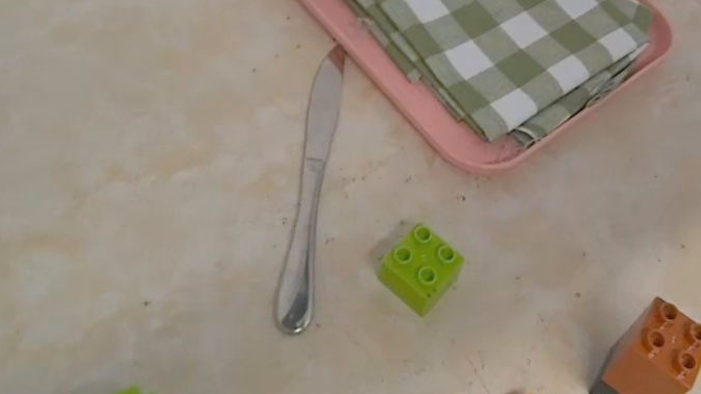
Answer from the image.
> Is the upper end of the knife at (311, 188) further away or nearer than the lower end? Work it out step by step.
Ends: upper (333, 46); lower (288, 333)
Axis, lower to upper (right, down, forward): (0.11, -0.83, 0.54)
Result: further away
